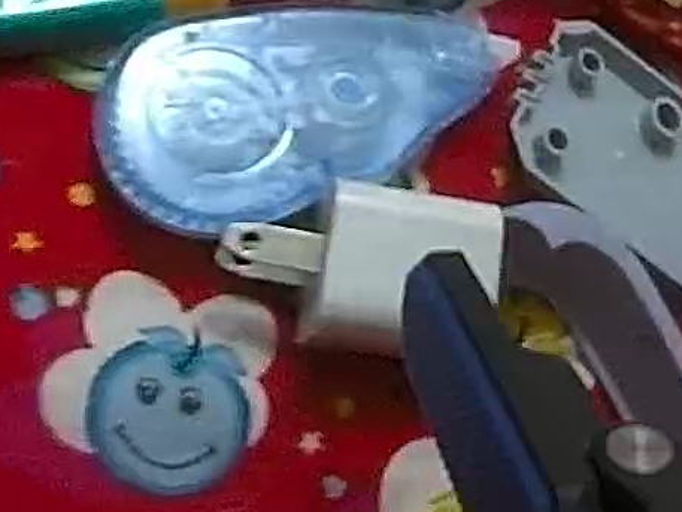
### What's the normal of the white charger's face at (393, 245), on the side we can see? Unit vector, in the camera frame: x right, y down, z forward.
[0.22, -0.20, -0.95]

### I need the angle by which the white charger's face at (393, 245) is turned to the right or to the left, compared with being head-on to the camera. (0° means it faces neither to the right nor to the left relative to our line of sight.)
To the right by 16 degrees

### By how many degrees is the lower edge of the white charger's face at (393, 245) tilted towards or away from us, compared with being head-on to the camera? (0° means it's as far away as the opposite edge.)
Towards us by 13 degrees

